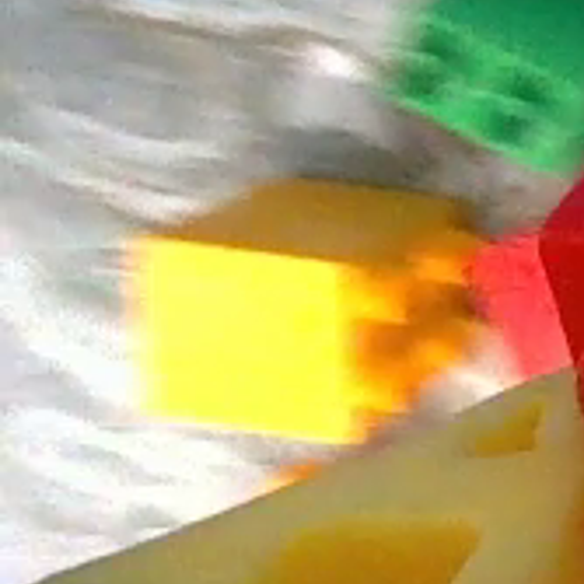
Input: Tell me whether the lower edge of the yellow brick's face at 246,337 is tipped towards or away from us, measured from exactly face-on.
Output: away
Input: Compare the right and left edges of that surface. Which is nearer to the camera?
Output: right
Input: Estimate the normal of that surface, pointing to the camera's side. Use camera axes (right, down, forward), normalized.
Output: (-0.60, 0.36, -0.71)
